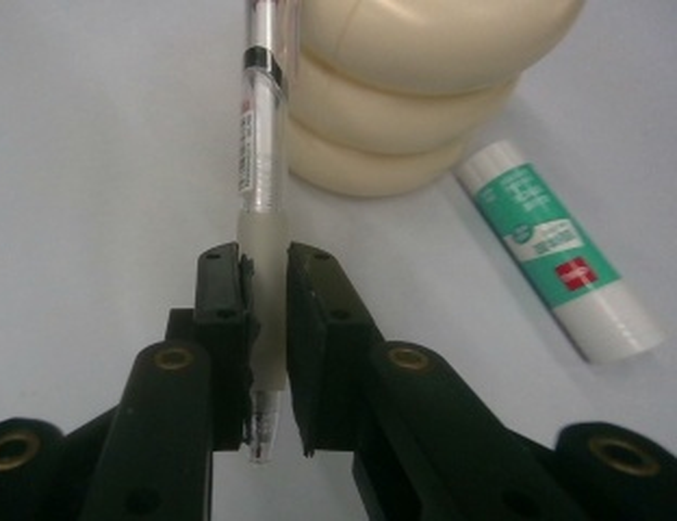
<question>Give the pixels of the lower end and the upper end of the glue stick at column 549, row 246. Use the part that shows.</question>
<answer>column 629, row 355 and column 480, row 150</answer>
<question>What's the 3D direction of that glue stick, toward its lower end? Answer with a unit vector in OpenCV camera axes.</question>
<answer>[0.44, 0.86, -0.26]</answer>
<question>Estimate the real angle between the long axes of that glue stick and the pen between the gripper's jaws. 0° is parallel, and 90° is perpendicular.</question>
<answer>26 degrees</answer>
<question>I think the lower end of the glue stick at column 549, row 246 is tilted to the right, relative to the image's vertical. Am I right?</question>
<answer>yes</answer>
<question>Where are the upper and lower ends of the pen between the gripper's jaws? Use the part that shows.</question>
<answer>column 259, row 0 and column 271, row 462</answer>
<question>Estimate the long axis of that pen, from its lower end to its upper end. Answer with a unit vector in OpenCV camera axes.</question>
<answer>[-0.04, -0.99, 0.11]</answer>
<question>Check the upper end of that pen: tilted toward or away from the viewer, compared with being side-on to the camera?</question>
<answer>away from the viewer</answer>
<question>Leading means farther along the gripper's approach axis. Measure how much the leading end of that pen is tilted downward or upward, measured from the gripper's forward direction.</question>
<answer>upward by 66 degrees</answer>
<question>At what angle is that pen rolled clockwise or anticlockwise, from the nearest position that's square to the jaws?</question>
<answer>anticlockwise by 1 degree</answer>
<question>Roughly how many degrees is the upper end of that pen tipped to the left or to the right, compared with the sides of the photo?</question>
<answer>to the left by 1 degree</answer>
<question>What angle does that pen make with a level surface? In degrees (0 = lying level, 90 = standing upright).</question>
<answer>16 degrees</answer>
